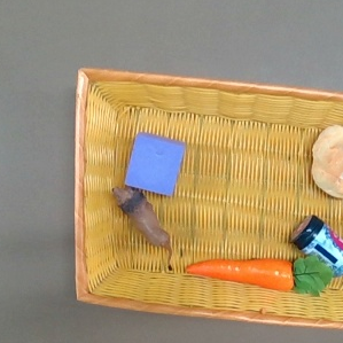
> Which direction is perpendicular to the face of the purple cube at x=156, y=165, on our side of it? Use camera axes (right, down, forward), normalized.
(-0.08, 0.04, -1.00)
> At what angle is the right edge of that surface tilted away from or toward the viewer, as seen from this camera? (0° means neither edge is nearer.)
Toward the viewer by 6°.
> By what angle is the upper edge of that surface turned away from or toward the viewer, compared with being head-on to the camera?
Toward the viewer by 1°.
